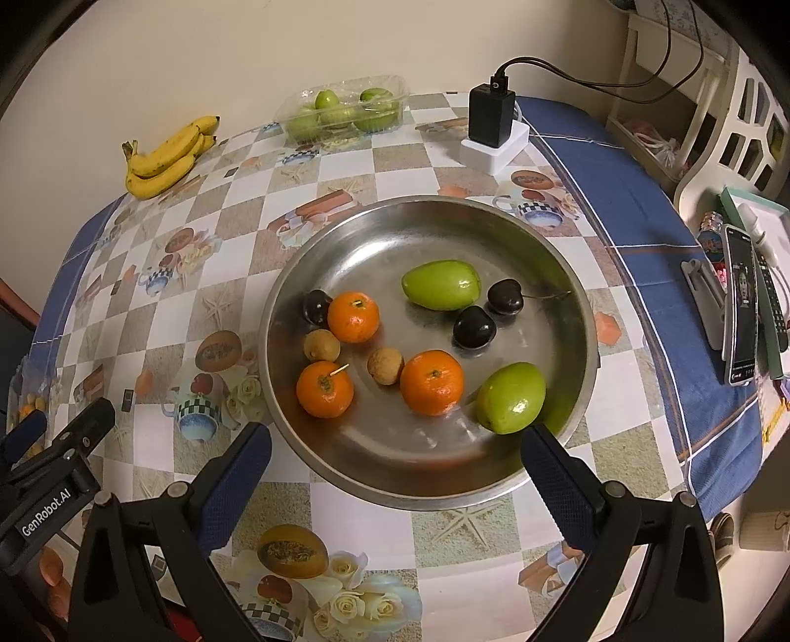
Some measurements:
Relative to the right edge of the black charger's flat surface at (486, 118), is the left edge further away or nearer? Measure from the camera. further away
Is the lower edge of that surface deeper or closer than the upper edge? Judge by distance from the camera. deeper
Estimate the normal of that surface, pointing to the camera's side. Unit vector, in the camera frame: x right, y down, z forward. x=-0.56, y=0.77, z=-0.32
